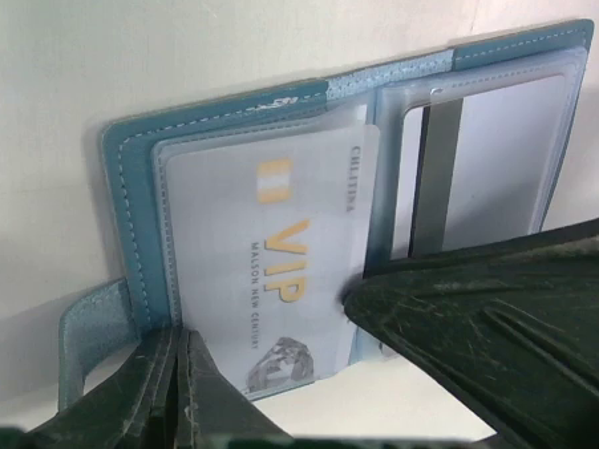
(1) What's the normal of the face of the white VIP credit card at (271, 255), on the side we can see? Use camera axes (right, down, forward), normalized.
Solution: x=0.46, y=0.43, z=-0.78
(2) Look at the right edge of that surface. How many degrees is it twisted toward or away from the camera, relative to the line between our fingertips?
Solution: 19 degrees away from the camera.
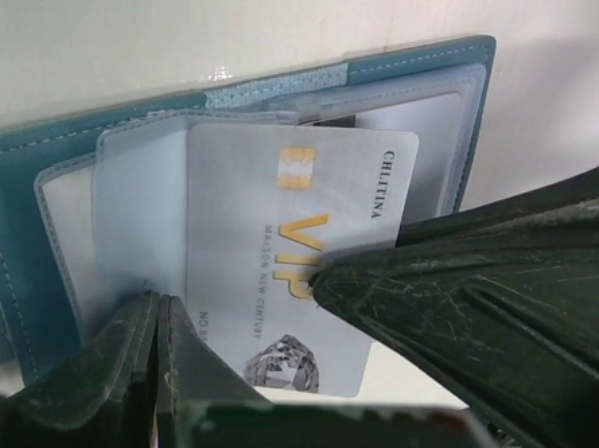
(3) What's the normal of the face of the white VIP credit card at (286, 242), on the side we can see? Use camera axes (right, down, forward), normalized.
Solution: x=0.18, y=0.45, z=-0.88
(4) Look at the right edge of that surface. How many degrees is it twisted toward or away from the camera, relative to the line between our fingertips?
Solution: 1 degree toward the camera.
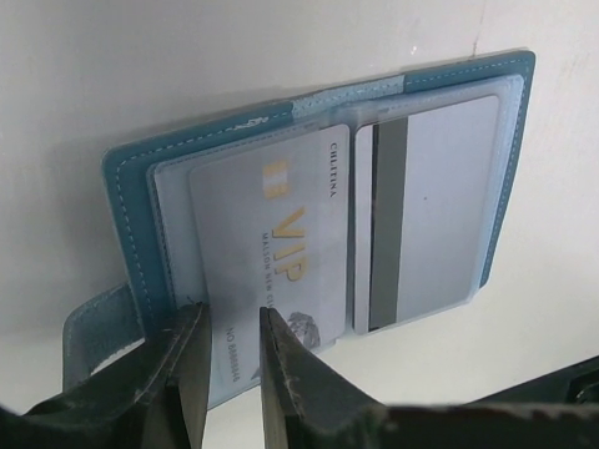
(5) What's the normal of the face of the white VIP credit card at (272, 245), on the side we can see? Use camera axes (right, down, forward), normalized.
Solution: x=0.49, y=0.41, z=-0.77
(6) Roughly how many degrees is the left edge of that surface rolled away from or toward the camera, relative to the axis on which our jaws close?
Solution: 25 degrees toward the camera.
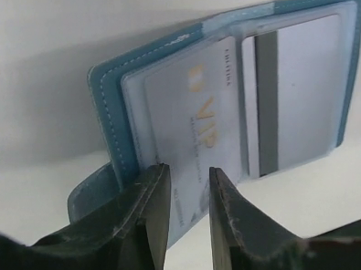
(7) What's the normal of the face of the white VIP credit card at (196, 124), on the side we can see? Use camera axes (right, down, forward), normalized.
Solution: x=0.68, y=0.32, z=-0.66
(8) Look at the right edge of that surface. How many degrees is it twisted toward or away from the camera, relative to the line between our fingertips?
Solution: 46 degrees away from the camera.
